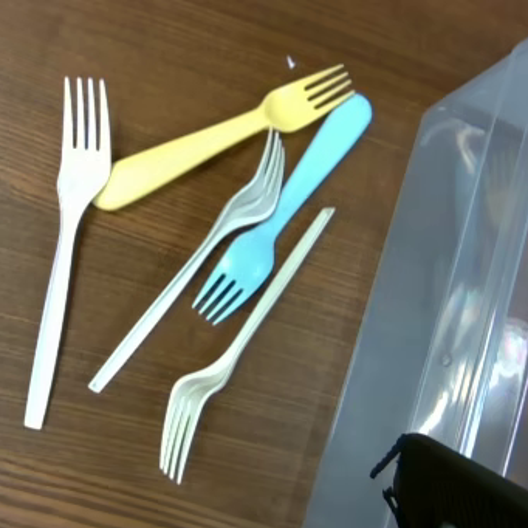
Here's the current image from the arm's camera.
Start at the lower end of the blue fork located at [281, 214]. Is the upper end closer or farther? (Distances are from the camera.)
Farther
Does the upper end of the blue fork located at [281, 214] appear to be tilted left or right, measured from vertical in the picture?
Right
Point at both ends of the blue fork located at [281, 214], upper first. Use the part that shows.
[364, 97] and [207, 319]
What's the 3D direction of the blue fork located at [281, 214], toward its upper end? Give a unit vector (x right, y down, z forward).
(0.52, -0.77, 0.37)
